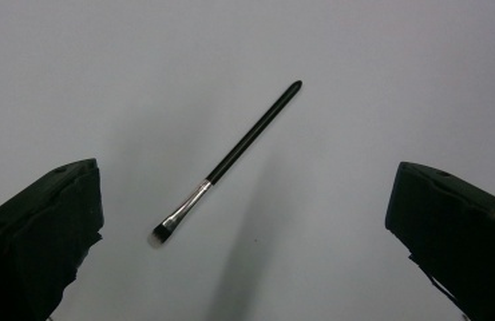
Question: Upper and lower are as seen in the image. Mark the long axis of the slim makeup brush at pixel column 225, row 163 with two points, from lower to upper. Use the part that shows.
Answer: column 151, row 244 and column 301, row 81

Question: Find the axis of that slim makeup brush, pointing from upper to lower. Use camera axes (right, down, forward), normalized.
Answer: [-0.65, 0.72, -0.24]

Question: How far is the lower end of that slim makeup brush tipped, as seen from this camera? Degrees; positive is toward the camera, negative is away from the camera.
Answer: 12

